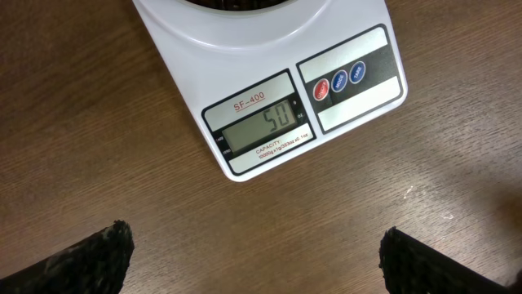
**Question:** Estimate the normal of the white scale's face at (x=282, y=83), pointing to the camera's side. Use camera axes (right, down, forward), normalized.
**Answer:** (0.13, 0.27, -0.95)

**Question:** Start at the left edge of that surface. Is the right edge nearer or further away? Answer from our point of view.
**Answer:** further away

